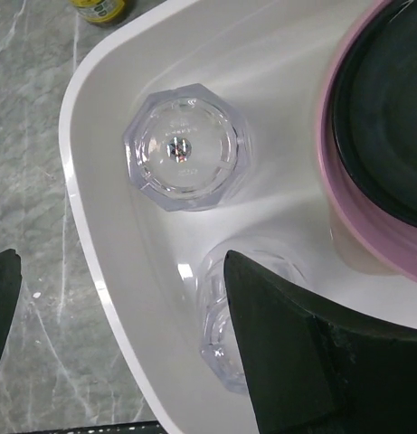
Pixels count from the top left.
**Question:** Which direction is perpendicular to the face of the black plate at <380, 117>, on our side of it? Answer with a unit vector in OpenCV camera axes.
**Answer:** [-0.05, 0.11, -0.99]

